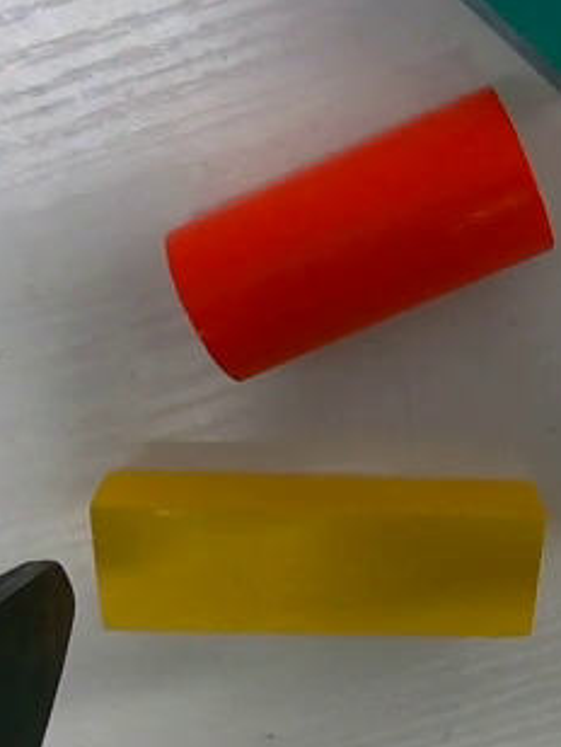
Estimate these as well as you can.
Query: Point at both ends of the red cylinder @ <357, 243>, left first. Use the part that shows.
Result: <191, 321> and <528, 163>
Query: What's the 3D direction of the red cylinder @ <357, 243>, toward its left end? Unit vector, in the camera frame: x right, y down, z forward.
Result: x=-0.89, y=0.41, z=0.19
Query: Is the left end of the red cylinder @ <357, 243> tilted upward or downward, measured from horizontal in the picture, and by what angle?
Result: 25° downward
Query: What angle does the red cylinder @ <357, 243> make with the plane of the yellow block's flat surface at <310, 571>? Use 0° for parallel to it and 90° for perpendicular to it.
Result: 1°
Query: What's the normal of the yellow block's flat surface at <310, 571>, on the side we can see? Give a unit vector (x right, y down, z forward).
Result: x=-0.04, y=0.32, z=-0.95
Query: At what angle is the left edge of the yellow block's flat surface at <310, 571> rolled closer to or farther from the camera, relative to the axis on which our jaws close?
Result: 3° closer to the camera
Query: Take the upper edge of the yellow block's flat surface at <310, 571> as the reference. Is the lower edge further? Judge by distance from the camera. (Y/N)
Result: Y
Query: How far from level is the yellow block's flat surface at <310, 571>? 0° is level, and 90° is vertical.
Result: 2°
